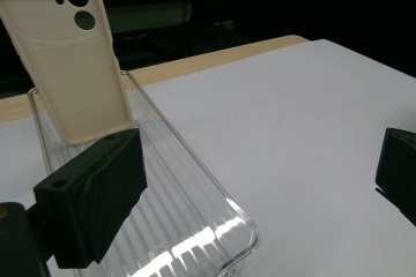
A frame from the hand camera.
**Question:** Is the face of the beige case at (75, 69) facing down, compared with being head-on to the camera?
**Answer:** yep

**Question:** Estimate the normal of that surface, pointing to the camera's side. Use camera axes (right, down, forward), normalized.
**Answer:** x=0.50, y=0.47, z=-0.73

